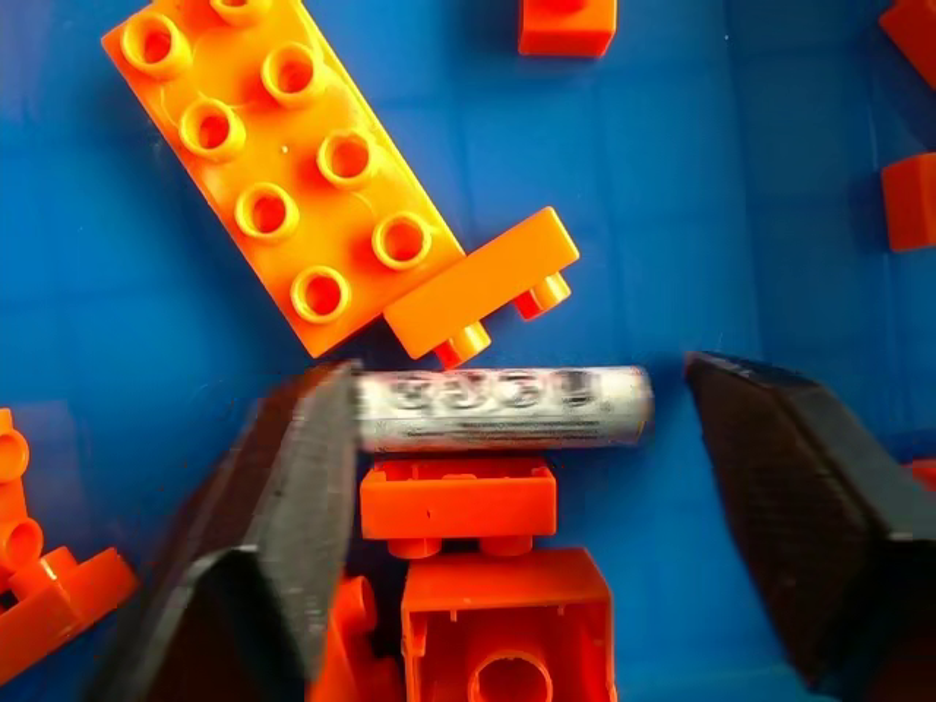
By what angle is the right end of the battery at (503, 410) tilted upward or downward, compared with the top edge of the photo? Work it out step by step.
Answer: Ends: right (653, 408); left (358, 413)
Result: up by 1 degree
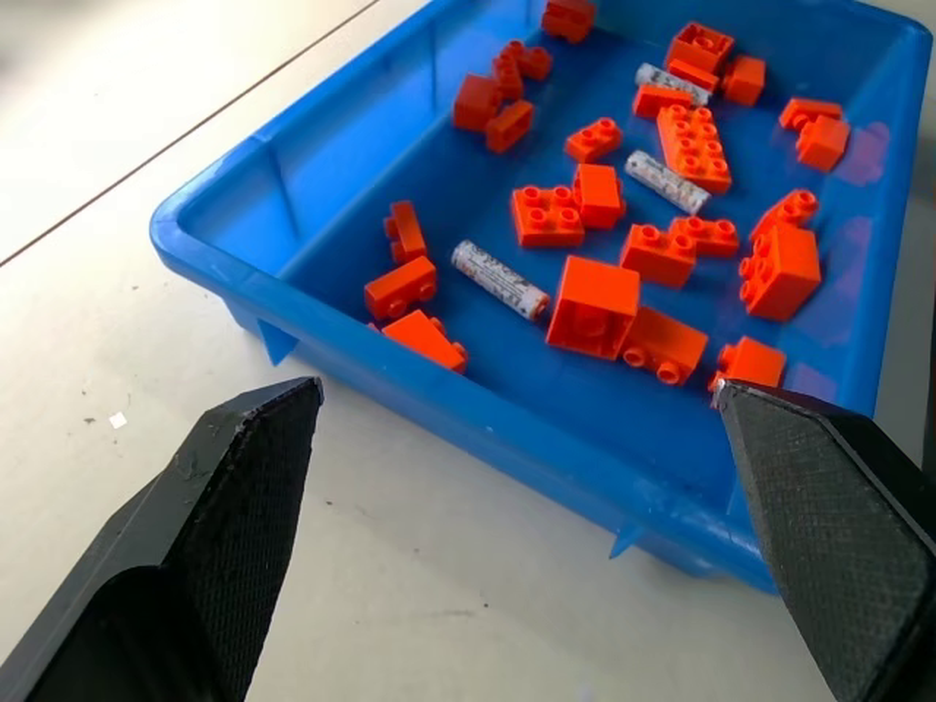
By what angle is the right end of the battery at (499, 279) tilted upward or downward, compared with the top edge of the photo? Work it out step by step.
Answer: Ends: right (542, 310); left (455, 248)
Result: down by 36 degrees
